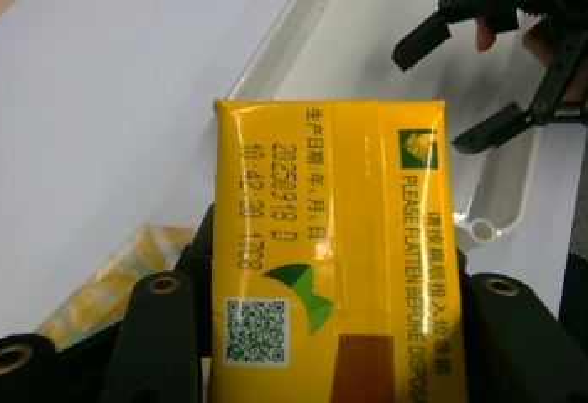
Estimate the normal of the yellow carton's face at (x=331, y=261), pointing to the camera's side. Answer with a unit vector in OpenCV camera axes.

[0.04, -0.15, -0.99]

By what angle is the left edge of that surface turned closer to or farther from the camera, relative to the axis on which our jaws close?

0°

